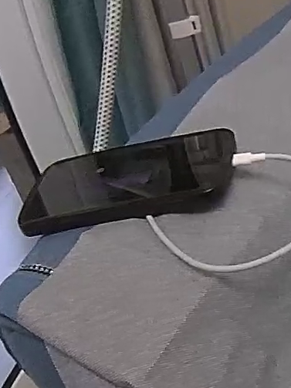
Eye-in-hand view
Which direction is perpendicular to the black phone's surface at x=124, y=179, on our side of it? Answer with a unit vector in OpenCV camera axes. [-0.32, -0.79, -0.52]
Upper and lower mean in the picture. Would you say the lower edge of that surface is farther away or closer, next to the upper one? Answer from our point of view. Closer
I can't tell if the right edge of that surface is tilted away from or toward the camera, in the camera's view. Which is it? Toward
